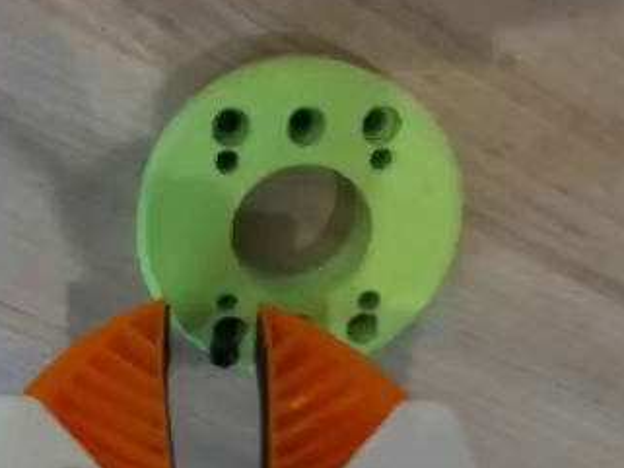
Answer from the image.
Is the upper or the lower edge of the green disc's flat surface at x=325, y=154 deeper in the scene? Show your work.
Normal (right, down, forward): x=0.19, y=0.30, z=-0.94
Result: the lower edge
